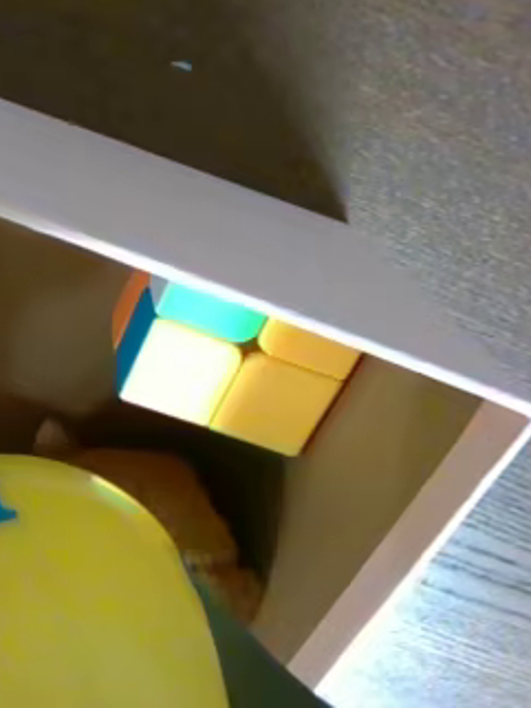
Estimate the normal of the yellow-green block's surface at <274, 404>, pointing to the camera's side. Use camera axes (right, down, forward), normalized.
(0.21, 0.46, -0.86)

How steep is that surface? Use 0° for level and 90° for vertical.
1°

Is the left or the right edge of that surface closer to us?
left

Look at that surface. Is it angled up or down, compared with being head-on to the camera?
down

